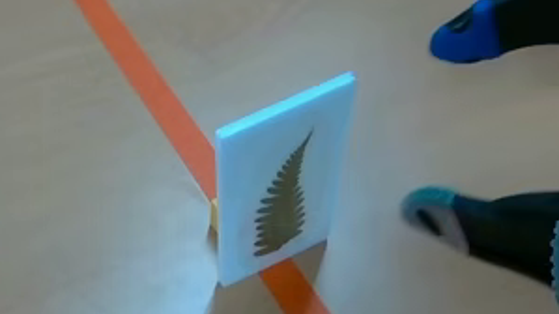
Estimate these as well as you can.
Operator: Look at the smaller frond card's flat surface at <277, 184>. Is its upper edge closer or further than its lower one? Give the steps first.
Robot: Normal (right, down, forward): (0.57, 0.59, -0.57)
Result: Closer.
